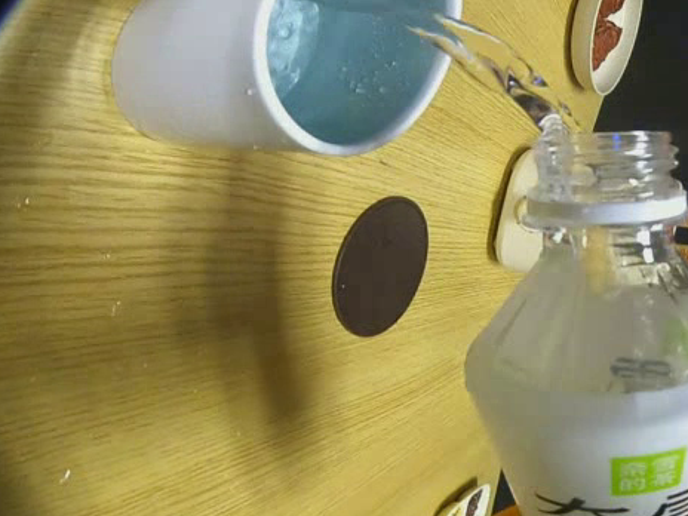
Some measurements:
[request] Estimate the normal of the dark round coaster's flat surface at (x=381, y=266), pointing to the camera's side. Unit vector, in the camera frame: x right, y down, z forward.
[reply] (0.72, 0.15, -0.67)
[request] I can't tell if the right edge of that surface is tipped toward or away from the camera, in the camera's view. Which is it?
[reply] Away.
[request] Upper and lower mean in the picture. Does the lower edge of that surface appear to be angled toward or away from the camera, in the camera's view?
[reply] Away.
